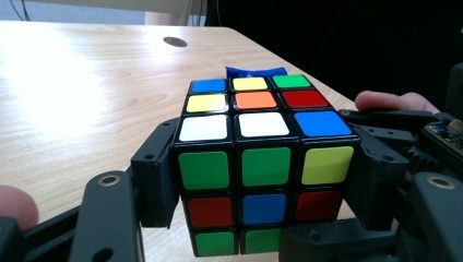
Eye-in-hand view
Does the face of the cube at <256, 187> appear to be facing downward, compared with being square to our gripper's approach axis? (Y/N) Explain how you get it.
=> Normal (right, down, forward): x=0.02, y=0.47, z=-0.88
Fingers: x=0.00, y=-0.30, z=0.95
Result: Y
